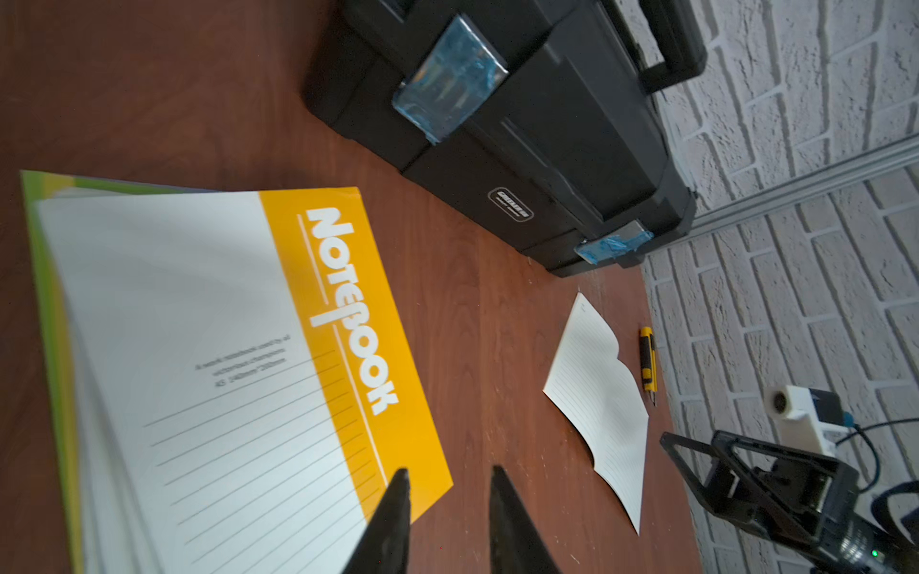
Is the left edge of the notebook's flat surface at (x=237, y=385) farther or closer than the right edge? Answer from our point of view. closer
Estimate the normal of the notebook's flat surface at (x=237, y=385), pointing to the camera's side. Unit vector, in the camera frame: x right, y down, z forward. [0.67, -0.26, -0.69]
